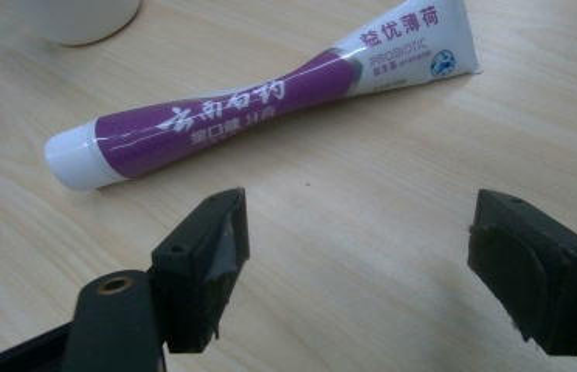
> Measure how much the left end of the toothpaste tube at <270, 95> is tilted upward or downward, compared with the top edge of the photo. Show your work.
Ends: left <55, 174>; right <470, 24>
Result: down by 20°
